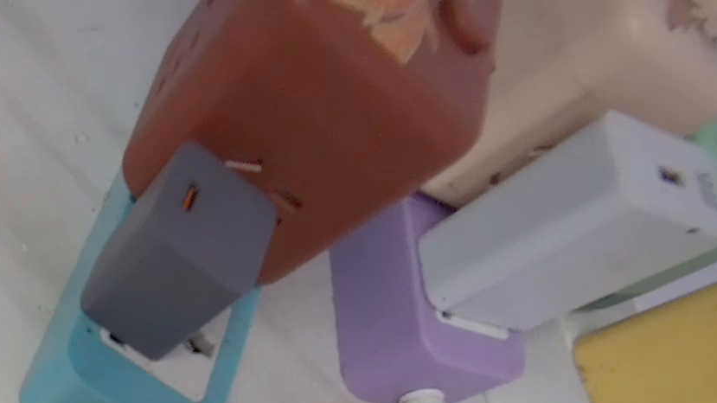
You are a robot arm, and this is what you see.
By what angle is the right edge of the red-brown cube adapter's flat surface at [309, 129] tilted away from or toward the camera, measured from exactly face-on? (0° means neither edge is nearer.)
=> Toward by 4°
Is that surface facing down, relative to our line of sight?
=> Yes
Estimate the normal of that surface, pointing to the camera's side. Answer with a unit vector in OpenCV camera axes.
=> x=-0.02, y=0.55, z=-0.84
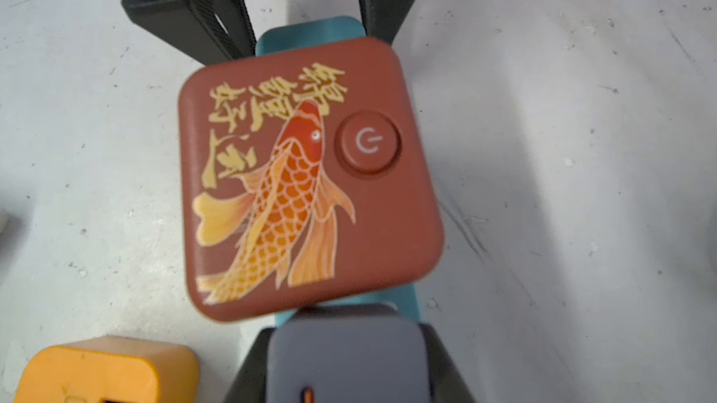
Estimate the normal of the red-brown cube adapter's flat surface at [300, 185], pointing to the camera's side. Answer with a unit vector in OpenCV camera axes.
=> x=0.01, y=-0.18, z=-0.98
